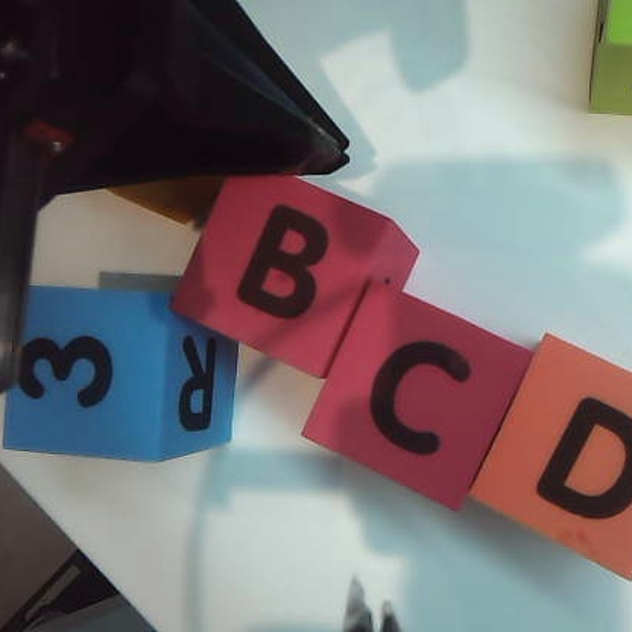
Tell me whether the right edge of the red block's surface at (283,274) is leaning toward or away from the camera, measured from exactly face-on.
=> toward
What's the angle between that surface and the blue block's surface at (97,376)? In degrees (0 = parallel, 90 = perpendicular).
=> 2°
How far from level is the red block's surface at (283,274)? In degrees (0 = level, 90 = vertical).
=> 1°
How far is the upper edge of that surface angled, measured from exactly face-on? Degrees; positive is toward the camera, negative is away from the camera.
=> -7
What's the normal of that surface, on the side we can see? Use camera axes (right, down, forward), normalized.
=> (-0.29, -0.06, -0.96)
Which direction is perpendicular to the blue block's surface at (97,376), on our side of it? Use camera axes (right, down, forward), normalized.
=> (-0.30, -0.09, -0.95)
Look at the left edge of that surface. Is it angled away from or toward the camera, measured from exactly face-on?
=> away
